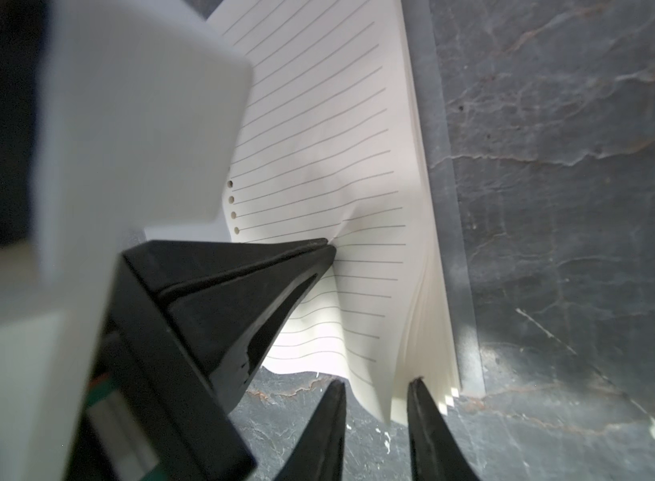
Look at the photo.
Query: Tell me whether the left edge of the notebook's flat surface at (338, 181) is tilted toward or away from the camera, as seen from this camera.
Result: away
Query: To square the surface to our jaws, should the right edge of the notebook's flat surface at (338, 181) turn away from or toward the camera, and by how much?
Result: turn it away from the camera by 30 deg
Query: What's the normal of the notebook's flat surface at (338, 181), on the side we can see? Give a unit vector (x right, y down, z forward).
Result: (-0.65, 0.16, -0.74)
